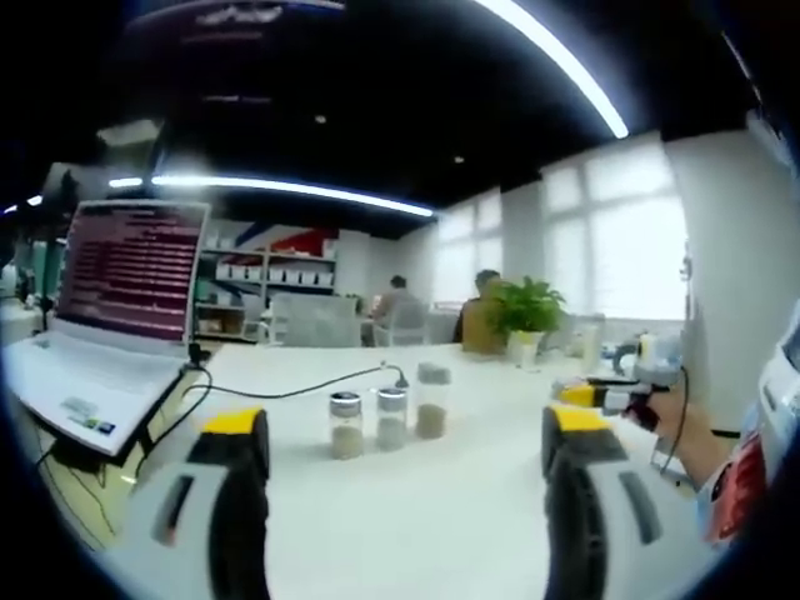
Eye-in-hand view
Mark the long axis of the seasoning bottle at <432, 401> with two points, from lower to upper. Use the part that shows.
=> <429, 439> and <434, 363>
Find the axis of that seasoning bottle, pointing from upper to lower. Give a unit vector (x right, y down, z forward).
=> (-0.03, 1.00, -0.02)
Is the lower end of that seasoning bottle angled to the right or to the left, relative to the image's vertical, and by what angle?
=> To the left by 4°
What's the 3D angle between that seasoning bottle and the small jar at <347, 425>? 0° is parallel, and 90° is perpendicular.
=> 2°
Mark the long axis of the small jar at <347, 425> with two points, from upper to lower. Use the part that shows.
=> <345, 391> and <349, 459>
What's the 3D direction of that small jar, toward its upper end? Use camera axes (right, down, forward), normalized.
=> (0.02, -1.00, 0.06)
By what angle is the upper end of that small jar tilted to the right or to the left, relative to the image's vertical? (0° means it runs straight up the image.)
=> To the left by 3°
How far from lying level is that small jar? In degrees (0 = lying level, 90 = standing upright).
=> 87°
